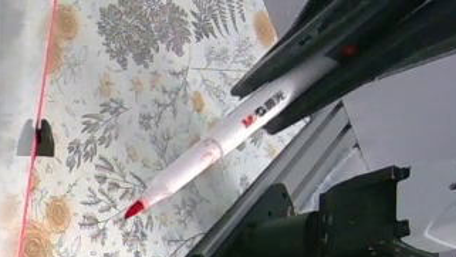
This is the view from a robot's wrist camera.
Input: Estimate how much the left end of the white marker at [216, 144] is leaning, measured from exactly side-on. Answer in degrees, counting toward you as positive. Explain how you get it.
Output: Ends: left [125, 217]; right [327, 54]
Axis, right to left (right, down, forward): (-0.70, 0.60, -0.39)
Result: 22
